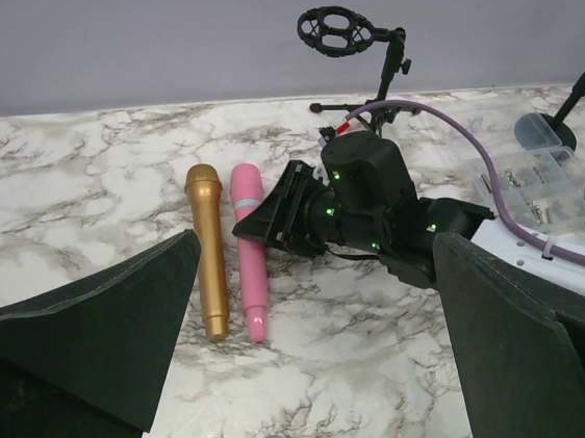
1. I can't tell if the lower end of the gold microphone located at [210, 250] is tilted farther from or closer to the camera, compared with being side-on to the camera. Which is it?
Closer to the camera
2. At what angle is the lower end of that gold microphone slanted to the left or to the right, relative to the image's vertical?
To the right by 4 deg
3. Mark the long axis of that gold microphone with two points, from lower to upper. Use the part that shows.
[217, 340] and [204, 164]
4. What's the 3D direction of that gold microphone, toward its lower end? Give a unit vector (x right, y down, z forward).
x=0.17, y=0.87, z=-0.46
